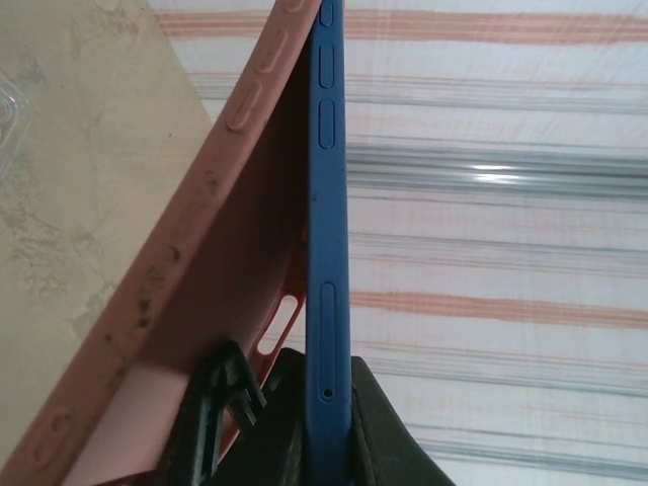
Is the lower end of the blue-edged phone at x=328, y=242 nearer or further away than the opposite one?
Nearer
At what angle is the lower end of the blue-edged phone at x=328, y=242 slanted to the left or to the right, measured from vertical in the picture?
0°
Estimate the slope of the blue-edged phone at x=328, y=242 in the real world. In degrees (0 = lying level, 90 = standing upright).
5°
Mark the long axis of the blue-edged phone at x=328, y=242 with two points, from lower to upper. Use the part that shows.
x=329, y=485 and x=326, y=0
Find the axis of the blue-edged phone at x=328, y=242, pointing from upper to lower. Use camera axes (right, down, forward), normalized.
(0.00, 0.97, -0.26)
